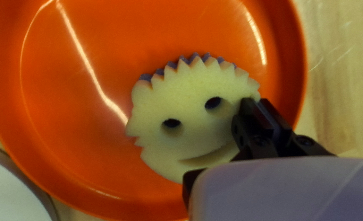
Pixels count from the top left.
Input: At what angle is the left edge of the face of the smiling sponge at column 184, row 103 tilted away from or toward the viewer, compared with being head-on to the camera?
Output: toward the viewer by 4 deg
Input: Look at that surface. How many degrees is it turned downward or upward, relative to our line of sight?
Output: downward by 24 deg
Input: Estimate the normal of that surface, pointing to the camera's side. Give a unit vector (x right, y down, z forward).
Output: x=0.04, y=0.44, z=-0.90
